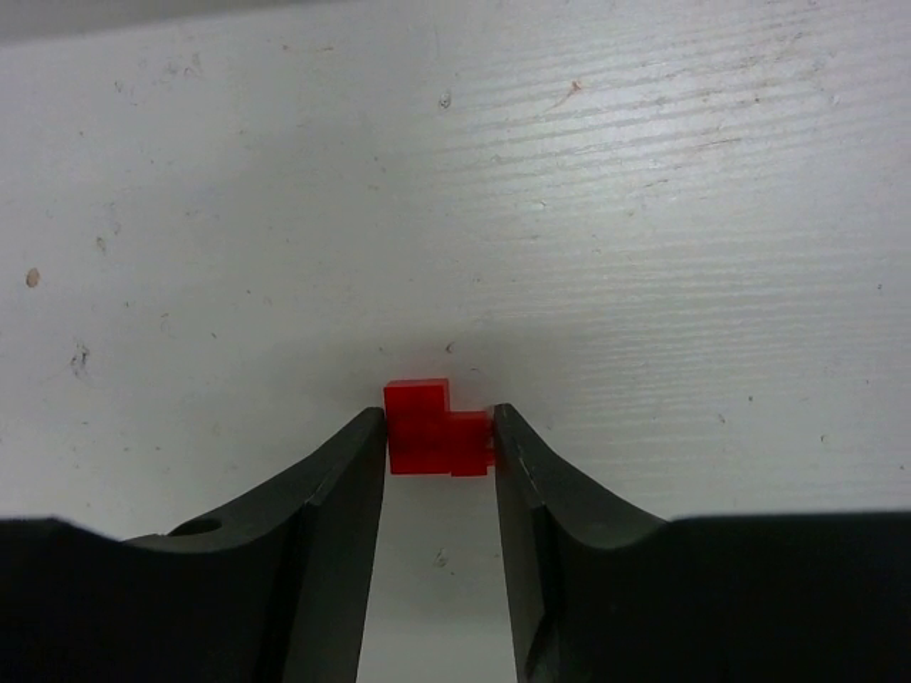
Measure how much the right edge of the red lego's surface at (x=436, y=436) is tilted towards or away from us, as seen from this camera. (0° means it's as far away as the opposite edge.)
towards us by 5 degrees
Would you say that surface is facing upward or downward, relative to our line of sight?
downward
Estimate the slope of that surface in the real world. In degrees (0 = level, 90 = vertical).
4 degrees
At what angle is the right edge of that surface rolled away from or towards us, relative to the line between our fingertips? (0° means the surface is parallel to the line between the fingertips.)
towards us by 2 degrees
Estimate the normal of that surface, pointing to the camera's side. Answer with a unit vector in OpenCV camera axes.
(-0.05, 0.10, -0.99)
